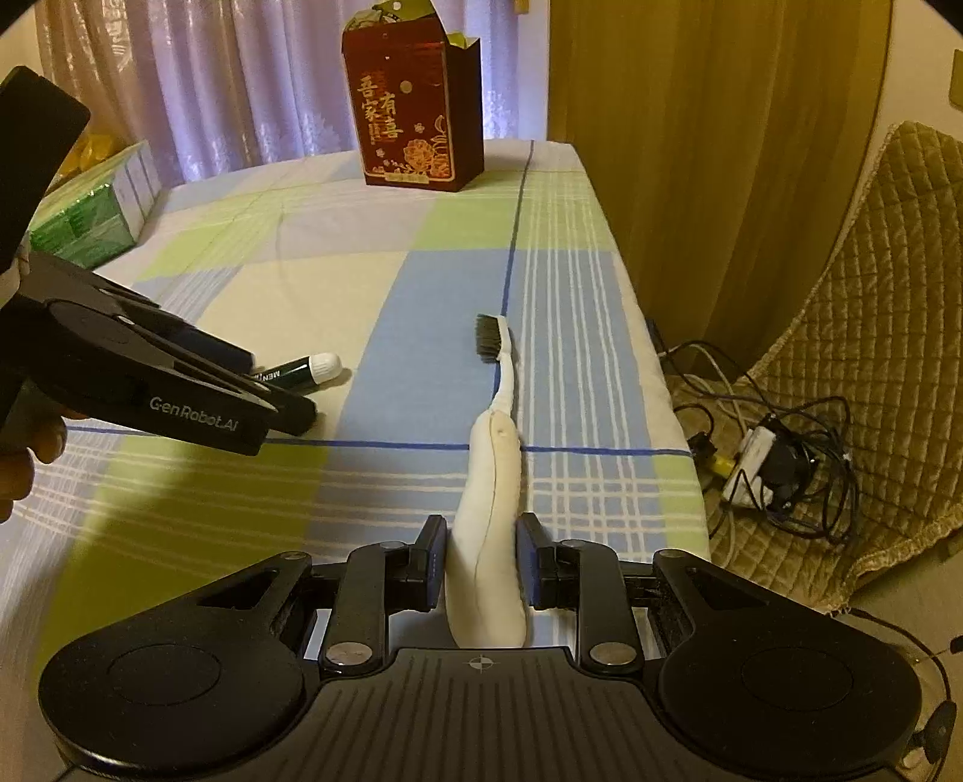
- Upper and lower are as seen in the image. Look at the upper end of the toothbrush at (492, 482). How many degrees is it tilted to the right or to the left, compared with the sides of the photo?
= Right by 6 degrees
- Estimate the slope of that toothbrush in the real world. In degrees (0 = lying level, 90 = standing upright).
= 17 degrees
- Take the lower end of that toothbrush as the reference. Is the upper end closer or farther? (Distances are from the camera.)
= Farther
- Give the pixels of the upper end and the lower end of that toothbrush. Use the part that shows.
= (510, 316) and (473, 648)
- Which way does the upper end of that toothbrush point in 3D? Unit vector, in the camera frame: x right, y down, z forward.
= x=0.09, y=-0.51, z=0.86
